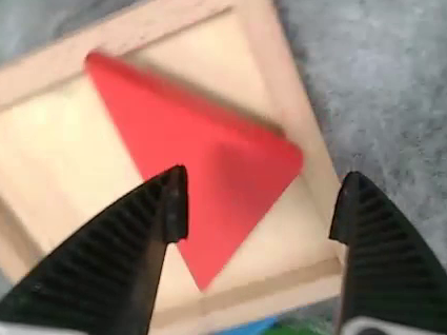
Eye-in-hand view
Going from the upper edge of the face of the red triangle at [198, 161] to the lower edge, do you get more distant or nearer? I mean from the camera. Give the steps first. Normal (right, down, forward): (-0.03, 0.59, -0.81)
Result: more distant
